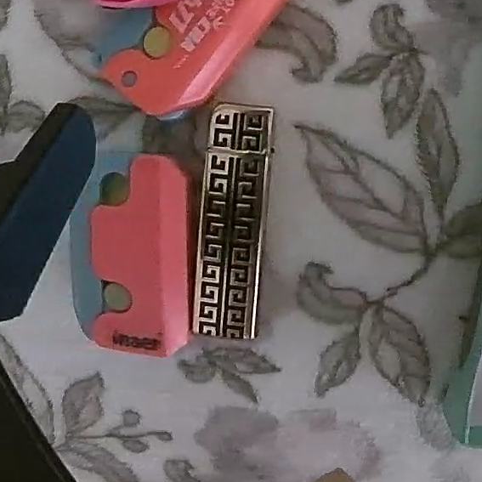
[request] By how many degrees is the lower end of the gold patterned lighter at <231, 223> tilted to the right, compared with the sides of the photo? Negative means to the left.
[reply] -4
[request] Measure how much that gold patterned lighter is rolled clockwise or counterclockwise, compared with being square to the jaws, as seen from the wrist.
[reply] 5° clockwise
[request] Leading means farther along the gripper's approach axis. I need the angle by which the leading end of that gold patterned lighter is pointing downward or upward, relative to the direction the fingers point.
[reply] 56° upward
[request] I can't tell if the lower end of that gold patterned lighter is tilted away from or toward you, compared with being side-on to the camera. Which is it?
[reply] away from me
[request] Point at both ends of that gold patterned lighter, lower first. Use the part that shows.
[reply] <224, 339> and <240, 104>
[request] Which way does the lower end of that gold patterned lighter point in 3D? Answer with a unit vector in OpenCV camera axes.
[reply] x=-0.07, y=0.98, z=0.20
